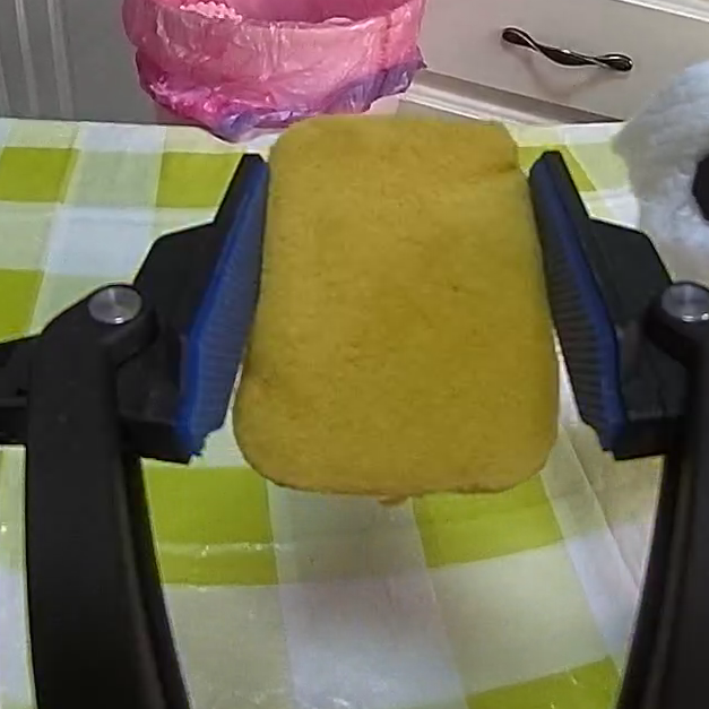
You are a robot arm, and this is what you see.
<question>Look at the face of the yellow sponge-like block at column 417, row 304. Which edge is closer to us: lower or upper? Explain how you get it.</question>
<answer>Normal (right, down, forward): x=-0.05, y=-0.20, z=-0.98
Result: lower</answer>
